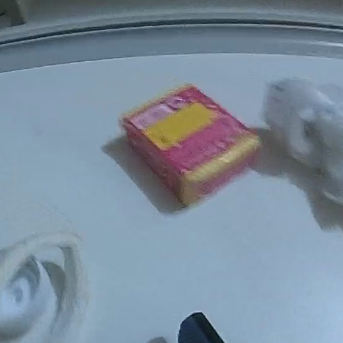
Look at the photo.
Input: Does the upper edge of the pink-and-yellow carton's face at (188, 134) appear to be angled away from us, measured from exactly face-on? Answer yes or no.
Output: Yes.
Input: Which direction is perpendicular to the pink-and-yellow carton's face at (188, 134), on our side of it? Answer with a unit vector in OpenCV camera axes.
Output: (-0.03, -0.62, -0.78)
